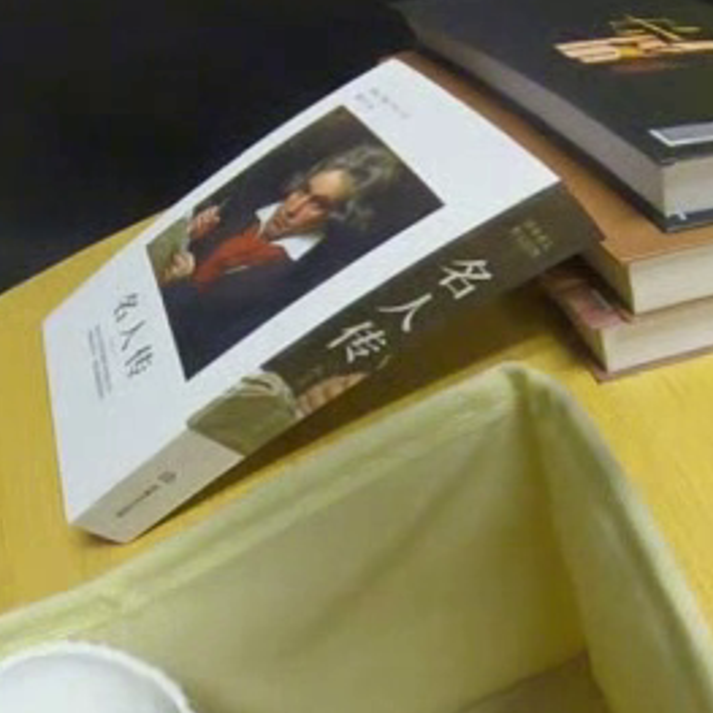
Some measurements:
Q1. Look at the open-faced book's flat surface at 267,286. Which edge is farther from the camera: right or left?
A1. The left edge

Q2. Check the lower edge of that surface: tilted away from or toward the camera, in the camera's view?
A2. Toward the camera

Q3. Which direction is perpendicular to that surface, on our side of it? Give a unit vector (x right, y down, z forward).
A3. [-0.58, -0.49, -0.65]

